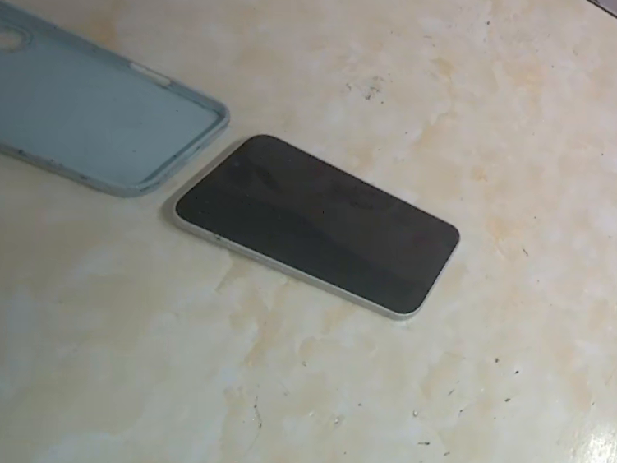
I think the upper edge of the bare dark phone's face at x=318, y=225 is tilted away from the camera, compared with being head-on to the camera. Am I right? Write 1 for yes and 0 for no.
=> 1
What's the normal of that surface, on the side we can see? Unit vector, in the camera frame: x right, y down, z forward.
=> (0.11, -0.49, -0.86)
